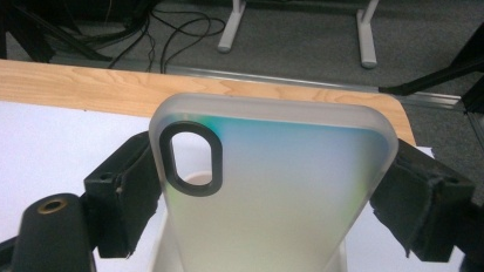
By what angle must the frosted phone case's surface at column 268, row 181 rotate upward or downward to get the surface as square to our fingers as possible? turn it upward by 15 degrees
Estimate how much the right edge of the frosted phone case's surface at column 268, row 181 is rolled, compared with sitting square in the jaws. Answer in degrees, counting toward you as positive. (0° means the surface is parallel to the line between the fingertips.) 4
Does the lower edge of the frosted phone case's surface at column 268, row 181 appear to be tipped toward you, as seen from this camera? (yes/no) no
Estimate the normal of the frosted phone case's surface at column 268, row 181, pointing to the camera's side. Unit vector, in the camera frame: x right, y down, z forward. [-0.04, 0.56, -0.83]
